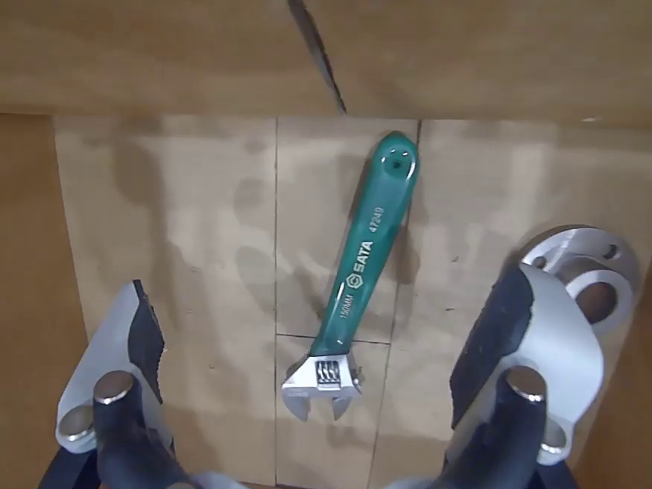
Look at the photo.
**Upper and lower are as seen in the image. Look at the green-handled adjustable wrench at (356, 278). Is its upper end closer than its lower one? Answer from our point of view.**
Yes.

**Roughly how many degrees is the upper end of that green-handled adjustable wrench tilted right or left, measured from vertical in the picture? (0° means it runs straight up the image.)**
19 deg right.

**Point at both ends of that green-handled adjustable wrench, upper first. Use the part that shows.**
(404, 134) and (307, 422)

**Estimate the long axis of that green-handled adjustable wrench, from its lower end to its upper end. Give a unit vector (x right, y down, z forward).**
x=0.28, y=-0.93, z=-0.24

